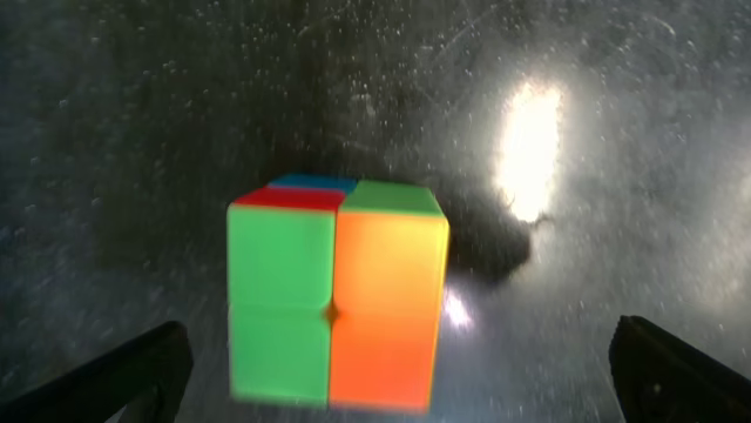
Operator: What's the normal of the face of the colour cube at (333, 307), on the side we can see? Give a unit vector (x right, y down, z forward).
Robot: x=-0.04, y=0.18, z=-0.98
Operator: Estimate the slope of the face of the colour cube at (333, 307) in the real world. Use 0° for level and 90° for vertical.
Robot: 1°.
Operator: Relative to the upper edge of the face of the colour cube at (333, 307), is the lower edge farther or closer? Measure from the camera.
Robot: Farther.
